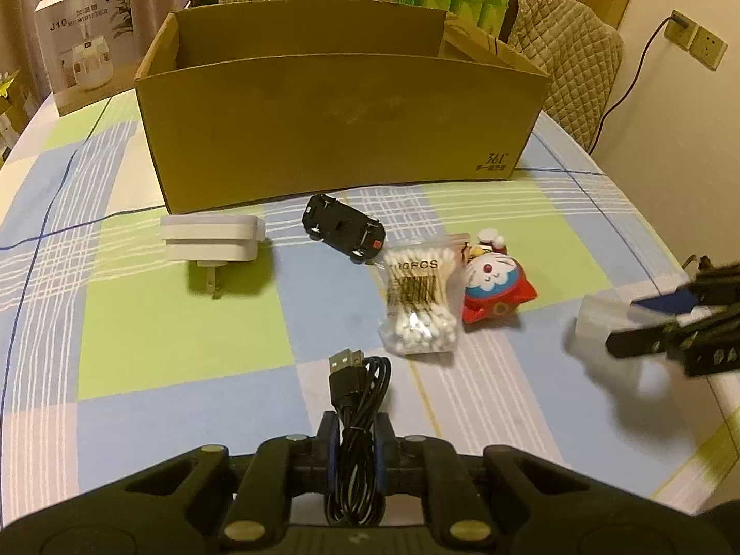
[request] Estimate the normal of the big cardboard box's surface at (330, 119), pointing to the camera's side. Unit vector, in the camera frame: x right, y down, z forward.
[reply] (0.30, 0.79, -0.54)
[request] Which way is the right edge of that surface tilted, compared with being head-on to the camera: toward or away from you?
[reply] away
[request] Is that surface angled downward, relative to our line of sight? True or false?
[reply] true
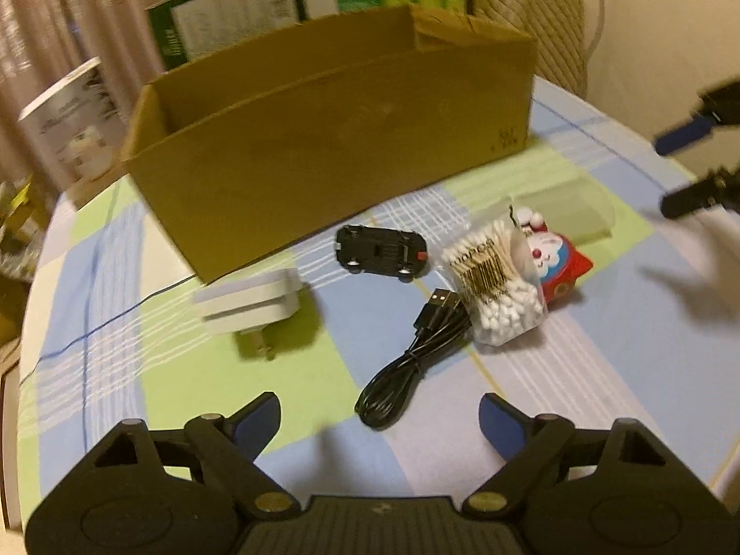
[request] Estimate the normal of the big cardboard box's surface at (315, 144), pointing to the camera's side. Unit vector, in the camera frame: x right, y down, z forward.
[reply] (0.45, 0.68, -0.58)
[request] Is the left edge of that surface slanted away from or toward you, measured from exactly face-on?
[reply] toward
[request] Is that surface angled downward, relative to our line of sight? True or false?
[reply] true
